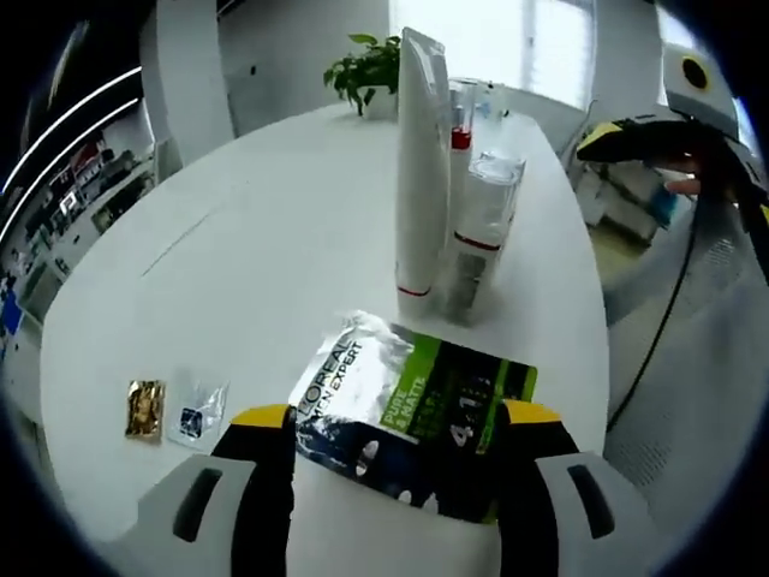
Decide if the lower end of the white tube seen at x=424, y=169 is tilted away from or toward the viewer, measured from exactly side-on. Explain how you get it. Ends: lower x=413, y=314; upper x=428, y=28
Axis, upper to lower (right, down, forward): x=0.03, y=0.68, z=0.74
Result: Away from the viewer.
